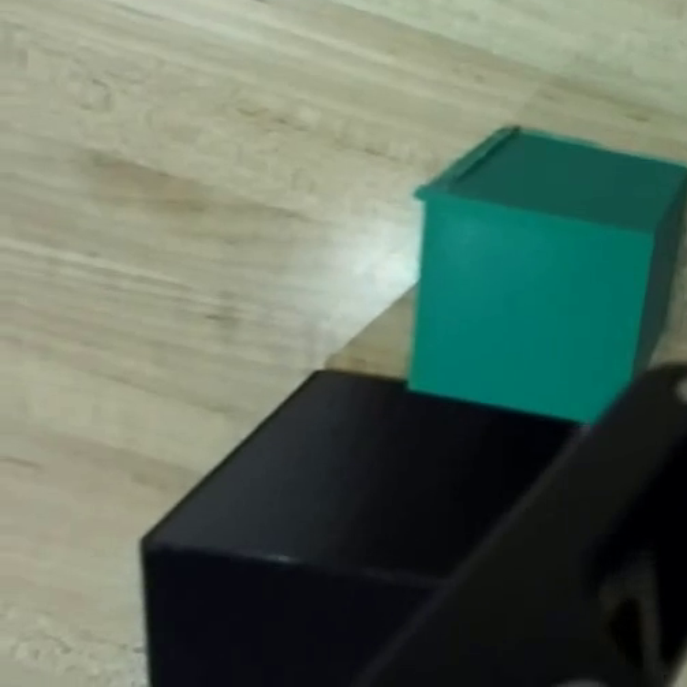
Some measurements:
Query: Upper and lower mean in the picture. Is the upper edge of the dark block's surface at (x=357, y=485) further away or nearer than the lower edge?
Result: Further away
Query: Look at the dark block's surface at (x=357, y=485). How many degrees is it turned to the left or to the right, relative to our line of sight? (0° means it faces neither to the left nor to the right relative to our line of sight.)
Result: To the left by 4 degrees
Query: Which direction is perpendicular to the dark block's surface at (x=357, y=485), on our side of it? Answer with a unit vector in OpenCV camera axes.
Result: [-0.02, -0.88, -0.47]
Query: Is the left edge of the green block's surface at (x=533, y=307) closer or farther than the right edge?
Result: Farther
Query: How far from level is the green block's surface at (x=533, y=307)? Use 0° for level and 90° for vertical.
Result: 1 degree
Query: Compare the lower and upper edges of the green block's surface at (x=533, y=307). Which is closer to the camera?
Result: The upper edge
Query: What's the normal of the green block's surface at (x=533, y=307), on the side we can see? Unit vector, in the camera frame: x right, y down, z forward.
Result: [-0.44, 0.42, -0.80]
